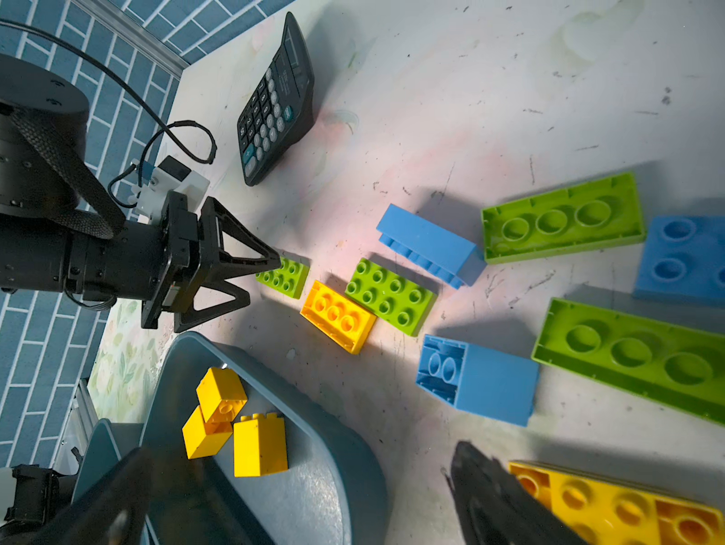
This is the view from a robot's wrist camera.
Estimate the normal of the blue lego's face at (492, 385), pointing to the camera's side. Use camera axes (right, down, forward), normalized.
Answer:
x=0.24, y=-0.09, z=-0.97
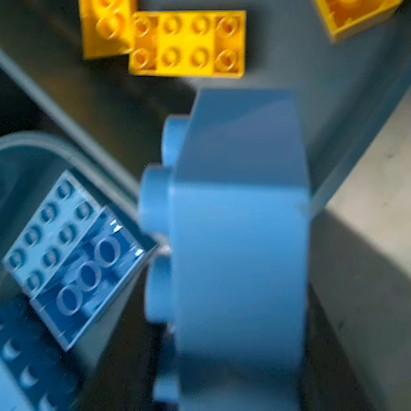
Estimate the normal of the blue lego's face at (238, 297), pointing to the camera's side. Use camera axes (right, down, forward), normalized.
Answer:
x=-0.09, y=0.55, z=-0.83
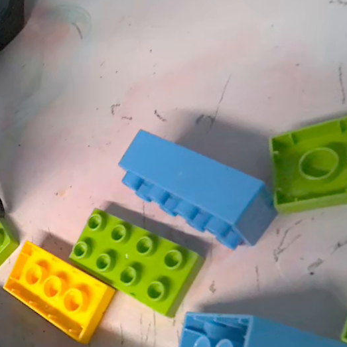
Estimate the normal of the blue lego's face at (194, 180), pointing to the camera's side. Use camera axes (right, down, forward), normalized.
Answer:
x=-0.34, y=-0.40, z=-0.85
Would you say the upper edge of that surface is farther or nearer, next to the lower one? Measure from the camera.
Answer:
Farther
